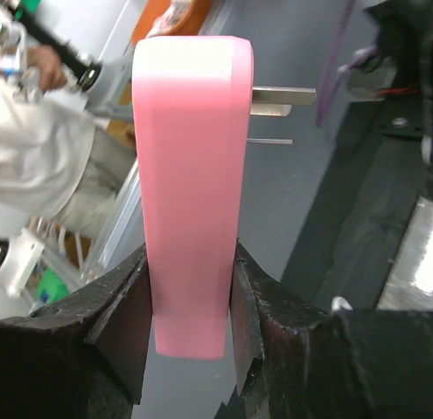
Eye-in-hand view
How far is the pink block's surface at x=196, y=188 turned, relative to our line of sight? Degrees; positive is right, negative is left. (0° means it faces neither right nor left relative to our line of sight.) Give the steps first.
Normal (right, down, forward): x=0.00, y=0.59, z=-0.81
Result: -3

